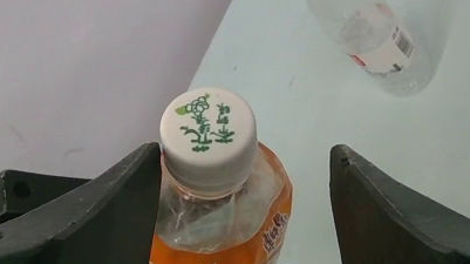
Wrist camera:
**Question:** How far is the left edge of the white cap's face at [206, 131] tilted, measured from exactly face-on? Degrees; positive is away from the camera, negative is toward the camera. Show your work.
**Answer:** Normal (right, down, forward): x=-0.05, y=-0.48, z=-0.87
Result: 7

